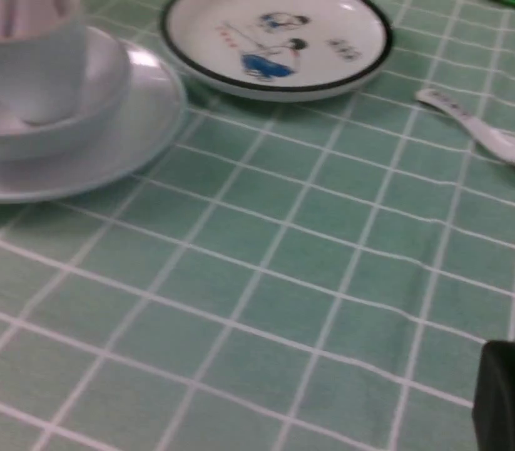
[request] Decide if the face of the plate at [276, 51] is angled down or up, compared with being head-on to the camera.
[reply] up
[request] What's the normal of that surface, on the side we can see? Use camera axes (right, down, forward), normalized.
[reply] x=0.03, y=-0.67, z=-0.74
